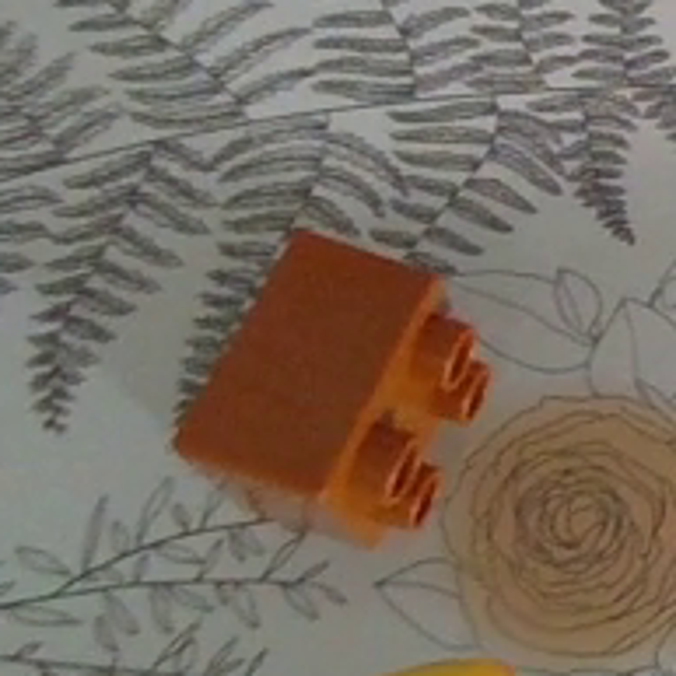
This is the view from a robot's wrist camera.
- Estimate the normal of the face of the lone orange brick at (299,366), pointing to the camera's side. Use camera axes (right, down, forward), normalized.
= [-0.26, -0.36, -0.89]
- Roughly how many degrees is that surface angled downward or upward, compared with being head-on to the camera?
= 21° up.
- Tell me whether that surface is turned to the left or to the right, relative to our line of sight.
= Left.
